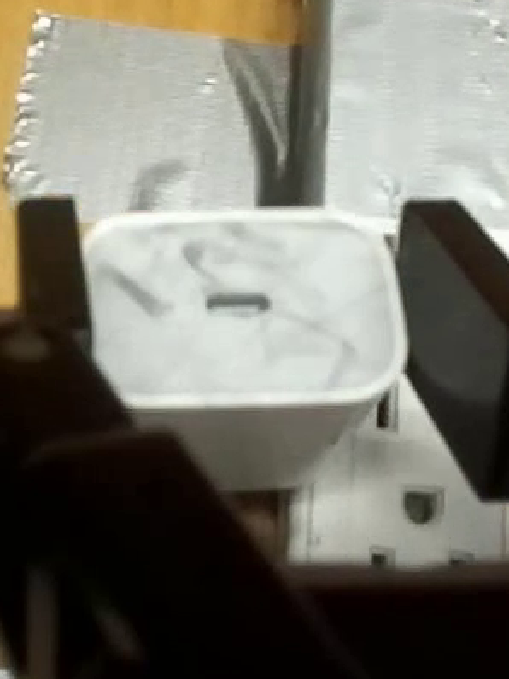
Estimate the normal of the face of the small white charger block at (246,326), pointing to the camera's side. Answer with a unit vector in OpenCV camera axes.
x=0.07, y=-0.36, z=-0.93
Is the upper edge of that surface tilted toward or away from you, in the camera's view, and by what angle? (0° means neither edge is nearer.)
Away by 22°.
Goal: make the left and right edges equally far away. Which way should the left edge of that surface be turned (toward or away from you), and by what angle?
Turn it away from me by 4°.
